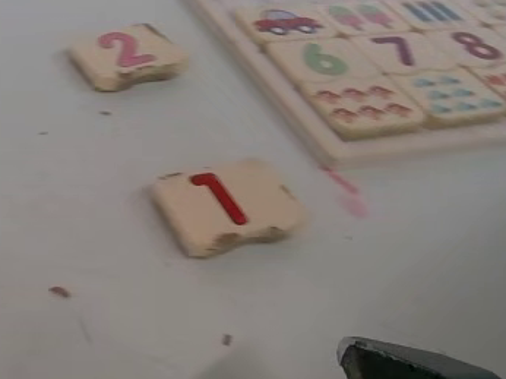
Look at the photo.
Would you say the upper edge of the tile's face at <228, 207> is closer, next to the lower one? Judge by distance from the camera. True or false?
False
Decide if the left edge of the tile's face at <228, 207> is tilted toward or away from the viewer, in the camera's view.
Toward
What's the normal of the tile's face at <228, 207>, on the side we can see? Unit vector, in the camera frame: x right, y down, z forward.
[0.26, -0.76, -0.60]
